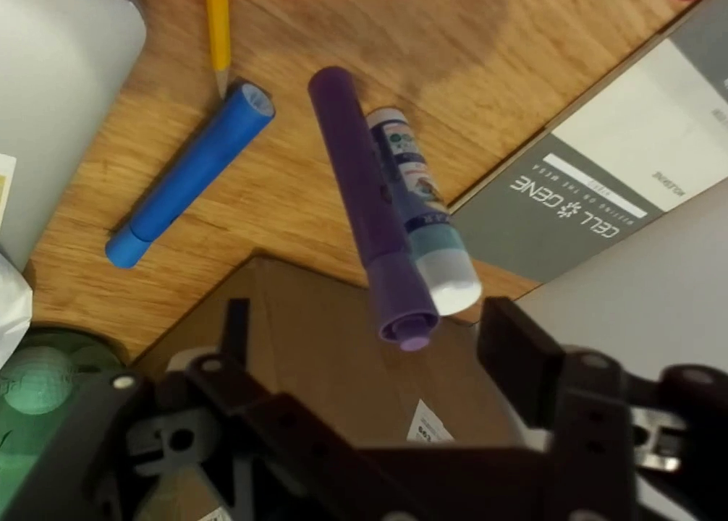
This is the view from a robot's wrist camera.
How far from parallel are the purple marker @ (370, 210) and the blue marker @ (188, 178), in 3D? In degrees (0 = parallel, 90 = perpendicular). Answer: 89°
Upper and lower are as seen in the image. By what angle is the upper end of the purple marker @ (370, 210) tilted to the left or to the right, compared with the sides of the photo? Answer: 19° to the left
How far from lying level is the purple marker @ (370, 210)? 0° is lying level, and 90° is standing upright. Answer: 86°
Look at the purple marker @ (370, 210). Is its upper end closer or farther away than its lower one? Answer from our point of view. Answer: farther away
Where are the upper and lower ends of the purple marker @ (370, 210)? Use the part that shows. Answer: (323, 69) and (417, 349)
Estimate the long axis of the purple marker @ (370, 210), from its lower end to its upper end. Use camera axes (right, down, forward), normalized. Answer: [-0.25, -0.82, 0.51]
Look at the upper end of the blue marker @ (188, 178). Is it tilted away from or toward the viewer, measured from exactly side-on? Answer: toward the viewer
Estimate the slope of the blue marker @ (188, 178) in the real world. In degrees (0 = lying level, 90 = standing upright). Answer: 0°
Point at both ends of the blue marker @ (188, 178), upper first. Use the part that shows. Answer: (264, 92) and (112, 263)
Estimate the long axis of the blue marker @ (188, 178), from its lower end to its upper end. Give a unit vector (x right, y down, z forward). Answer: [0.72, -0.53, -0.45]
